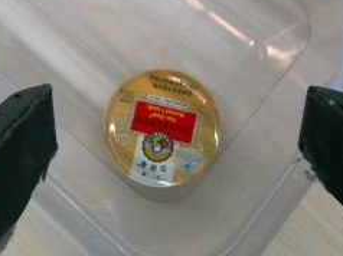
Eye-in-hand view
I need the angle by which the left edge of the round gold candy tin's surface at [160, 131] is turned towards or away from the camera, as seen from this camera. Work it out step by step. Normal (right, down, forward): [0.06, -0.03, -1.00]
Result: 1 degree towards
